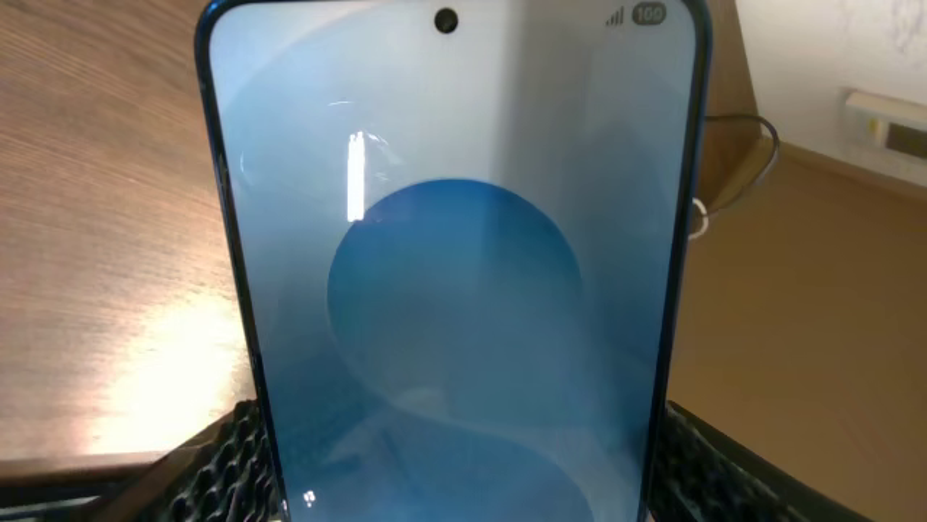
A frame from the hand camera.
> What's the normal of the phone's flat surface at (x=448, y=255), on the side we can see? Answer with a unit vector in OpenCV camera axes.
(0.01, 0.28, -0.96)
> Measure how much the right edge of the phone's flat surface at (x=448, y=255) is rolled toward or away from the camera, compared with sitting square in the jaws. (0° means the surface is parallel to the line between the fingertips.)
1 degree away
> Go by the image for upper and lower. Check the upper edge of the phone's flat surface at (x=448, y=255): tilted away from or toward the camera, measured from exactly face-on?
Toward
